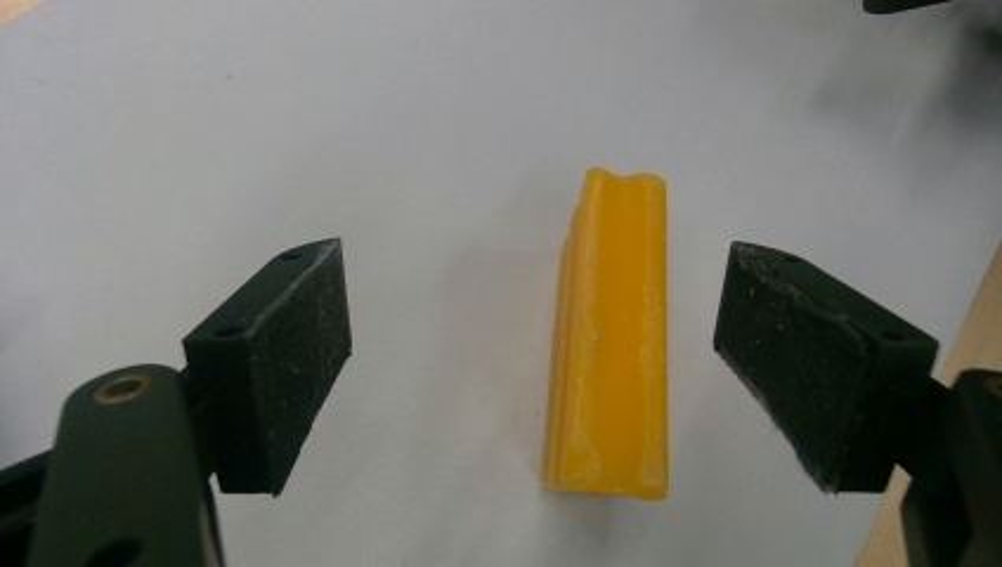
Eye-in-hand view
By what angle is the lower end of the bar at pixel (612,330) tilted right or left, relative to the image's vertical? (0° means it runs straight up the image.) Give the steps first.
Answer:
Ends: lower (602,497); upper (621,169)
Result: left by 3°
